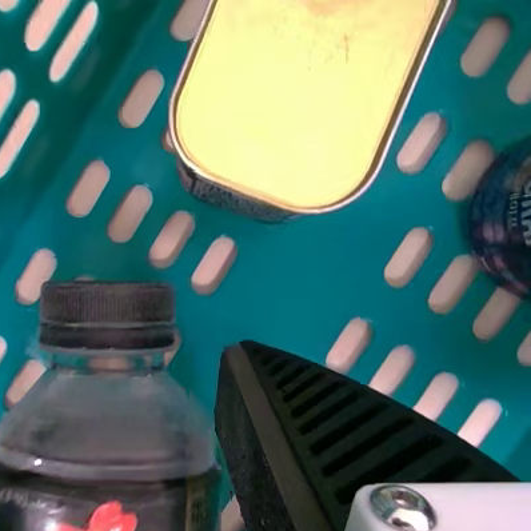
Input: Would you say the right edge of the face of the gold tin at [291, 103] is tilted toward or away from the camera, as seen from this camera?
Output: Away from the camera.
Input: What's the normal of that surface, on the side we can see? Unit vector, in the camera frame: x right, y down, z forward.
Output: [0.22, -0.02, -0.98]
